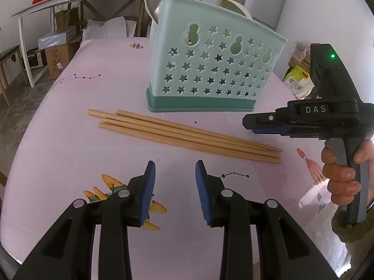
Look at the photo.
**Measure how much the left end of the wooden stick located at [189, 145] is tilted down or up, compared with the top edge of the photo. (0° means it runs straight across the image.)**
Up by 12 degrees.

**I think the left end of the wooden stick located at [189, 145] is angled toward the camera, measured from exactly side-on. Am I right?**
Yes.

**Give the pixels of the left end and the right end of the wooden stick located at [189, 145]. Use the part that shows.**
[99, 124] and [280, 161]

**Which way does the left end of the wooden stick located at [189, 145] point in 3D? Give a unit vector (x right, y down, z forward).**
(-0.97, -0.21, -0.14)

